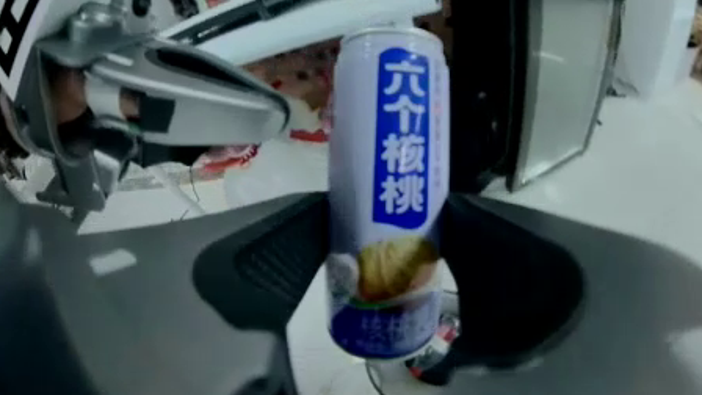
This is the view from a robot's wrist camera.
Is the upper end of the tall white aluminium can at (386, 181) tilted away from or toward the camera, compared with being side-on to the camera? Toward.
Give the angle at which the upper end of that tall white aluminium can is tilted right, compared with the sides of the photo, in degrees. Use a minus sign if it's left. 6
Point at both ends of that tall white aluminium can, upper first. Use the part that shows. (401, 27) and (367, 357)
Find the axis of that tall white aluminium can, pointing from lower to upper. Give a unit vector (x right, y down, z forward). (0.10, -0.96, -0.28)
